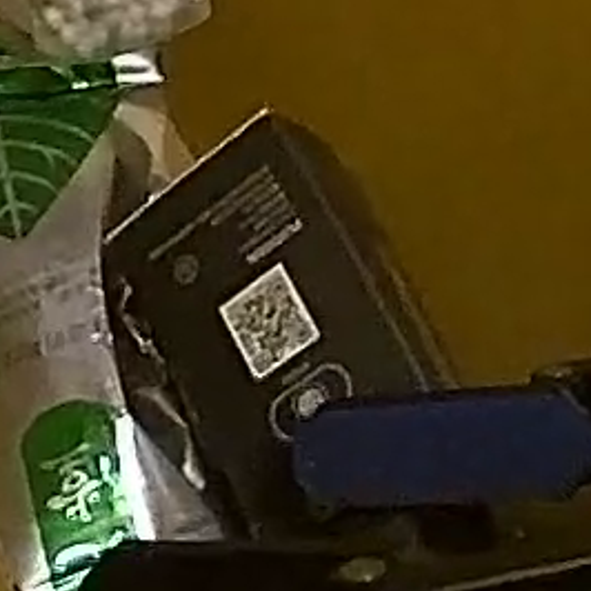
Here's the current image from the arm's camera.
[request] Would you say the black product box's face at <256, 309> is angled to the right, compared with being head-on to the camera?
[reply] No.
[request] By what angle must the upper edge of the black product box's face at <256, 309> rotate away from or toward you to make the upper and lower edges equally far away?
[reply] Turn it 6 degrees toward me.
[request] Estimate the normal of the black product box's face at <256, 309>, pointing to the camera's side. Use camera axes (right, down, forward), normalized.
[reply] (-0.17, -0.10, -0.98)
